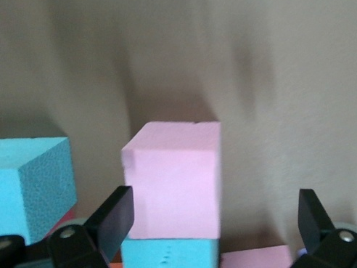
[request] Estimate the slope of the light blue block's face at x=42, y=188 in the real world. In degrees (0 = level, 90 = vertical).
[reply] 89 degrees
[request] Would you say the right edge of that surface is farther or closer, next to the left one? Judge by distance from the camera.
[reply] Farther
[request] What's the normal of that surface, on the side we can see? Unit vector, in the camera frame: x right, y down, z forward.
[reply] [0.98, -0.02, -0.17]
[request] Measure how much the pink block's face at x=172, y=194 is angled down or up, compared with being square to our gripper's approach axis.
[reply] Down by 6 degrees
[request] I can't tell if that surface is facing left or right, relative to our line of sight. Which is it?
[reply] Left
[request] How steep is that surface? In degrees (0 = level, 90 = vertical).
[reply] 1 degree
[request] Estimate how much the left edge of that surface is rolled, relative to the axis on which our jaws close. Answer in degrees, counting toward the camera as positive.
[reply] 2
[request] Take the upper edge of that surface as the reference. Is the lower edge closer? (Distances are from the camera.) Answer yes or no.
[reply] No
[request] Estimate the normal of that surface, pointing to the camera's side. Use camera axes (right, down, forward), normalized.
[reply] [-0.16, 0.32, -0.94]
